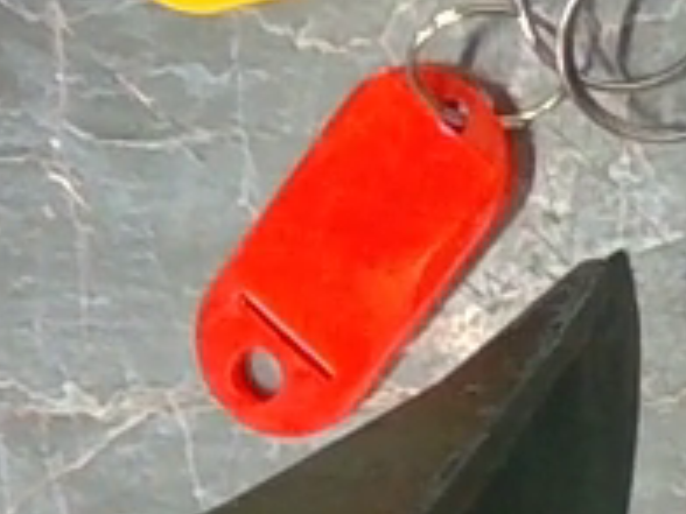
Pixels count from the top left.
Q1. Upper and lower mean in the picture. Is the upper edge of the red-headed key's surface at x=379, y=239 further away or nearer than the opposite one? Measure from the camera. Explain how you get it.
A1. Normal (right, down, forward): x=-0.45, y=0.14, z=-0.88
Result: Nearer.

